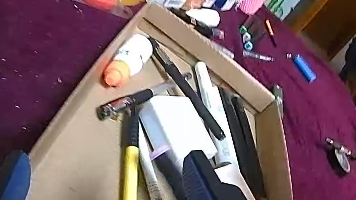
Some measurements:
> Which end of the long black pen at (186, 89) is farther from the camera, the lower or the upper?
The upper end.
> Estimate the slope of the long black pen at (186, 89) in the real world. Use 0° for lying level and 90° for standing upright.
5 deg.
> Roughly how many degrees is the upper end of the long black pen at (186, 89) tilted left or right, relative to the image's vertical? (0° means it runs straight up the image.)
Left by 37 deg.
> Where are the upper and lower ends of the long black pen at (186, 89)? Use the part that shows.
(149, 40) and (223, 139)
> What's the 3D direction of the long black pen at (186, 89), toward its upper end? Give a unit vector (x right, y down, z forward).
(-0.54, -0.74, 0.40)
